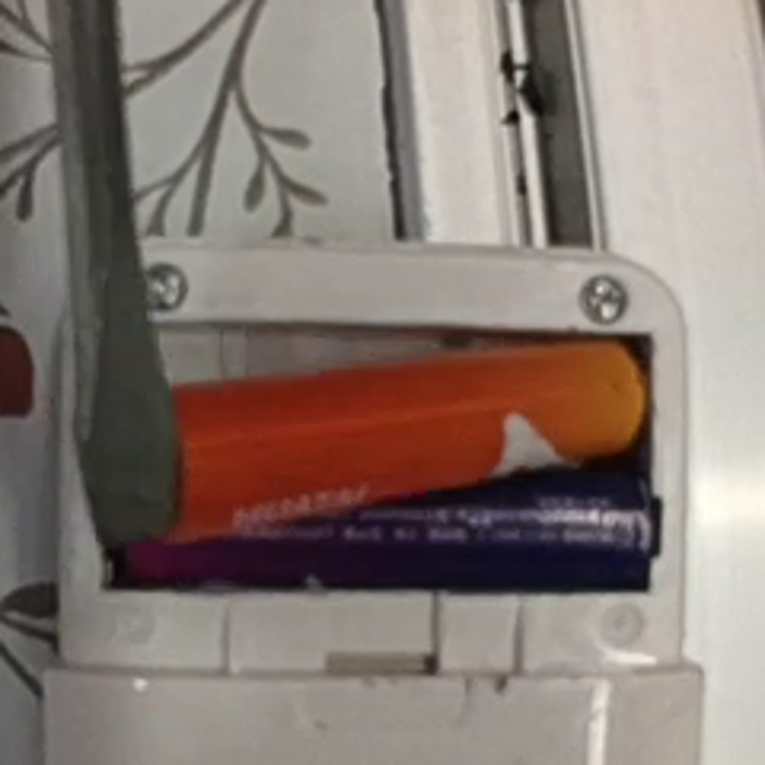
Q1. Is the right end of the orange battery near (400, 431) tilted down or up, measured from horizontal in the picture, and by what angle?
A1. Up by 9 degrees.

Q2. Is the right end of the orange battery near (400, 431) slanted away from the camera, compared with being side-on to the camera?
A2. Yes.

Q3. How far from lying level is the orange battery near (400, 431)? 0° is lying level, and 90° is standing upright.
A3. 0 degrees.

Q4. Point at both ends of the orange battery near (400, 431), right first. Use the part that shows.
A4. (645, 390) and (155, 471)

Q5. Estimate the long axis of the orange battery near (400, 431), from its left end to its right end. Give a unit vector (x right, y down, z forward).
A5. x=0.98, y=-0.15, z=0.14

